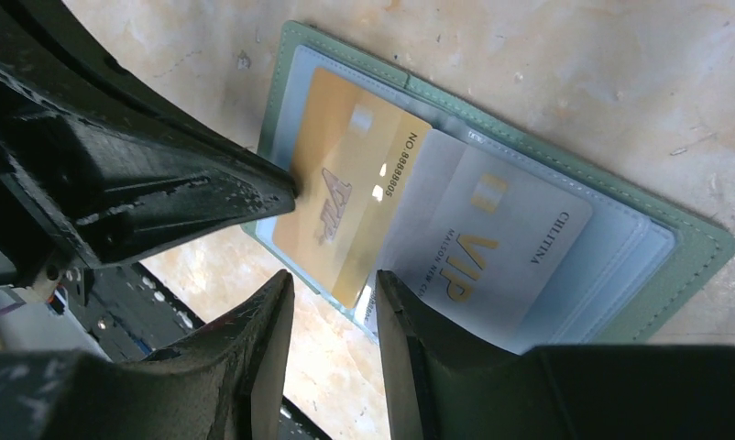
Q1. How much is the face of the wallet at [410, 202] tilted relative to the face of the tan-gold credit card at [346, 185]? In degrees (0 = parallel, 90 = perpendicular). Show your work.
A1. Normal (right, down, forward): (-0.54, 0.21, -0.82)
Other normal: (-0.56, 0.21, -0.80)
Result: 1 degree.

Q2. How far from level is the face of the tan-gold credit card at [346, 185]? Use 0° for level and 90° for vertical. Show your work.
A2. Normal (right, down, forward): (-0.56, 0.21, -0.80)
Up: (-0.54, 0.21, -0.82)
Result: 2 degrees.

